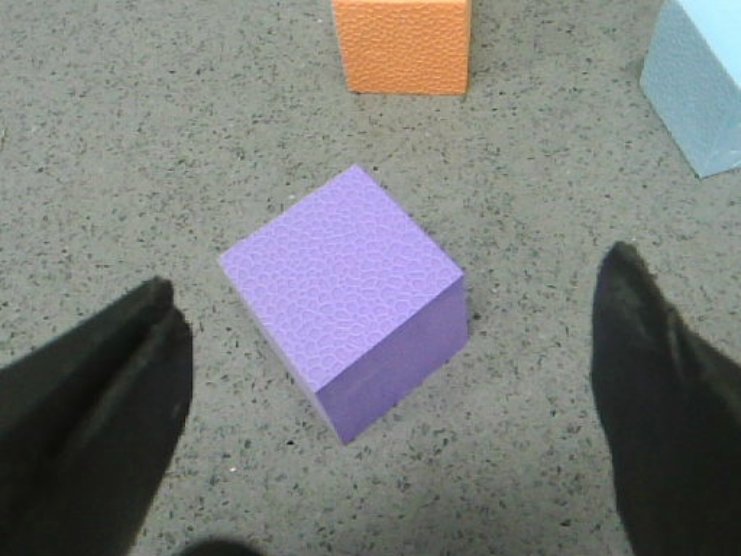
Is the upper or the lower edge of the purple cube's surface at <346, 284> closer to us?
the lower edge
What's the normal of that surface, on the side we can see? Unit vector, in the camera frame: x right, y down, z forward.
[-0.12, -0.45, -0.89]
